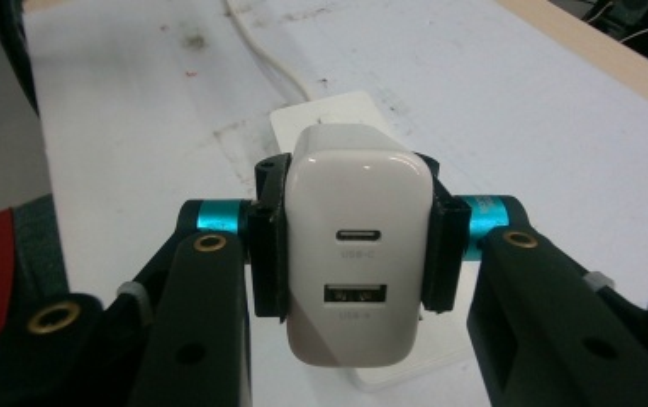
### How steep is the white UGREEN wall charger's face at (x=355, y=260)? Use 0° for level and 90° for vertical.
48°.

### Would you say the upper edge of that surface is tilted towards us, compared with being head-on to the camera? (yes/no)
Yes.

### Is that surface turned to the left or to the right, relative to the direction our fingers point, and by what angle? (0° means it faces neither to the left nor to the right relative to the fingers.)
To the left by 1°.

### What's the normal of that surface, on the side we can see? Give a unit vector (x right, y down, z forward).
x=0.01, y=0.26, z=-0.97

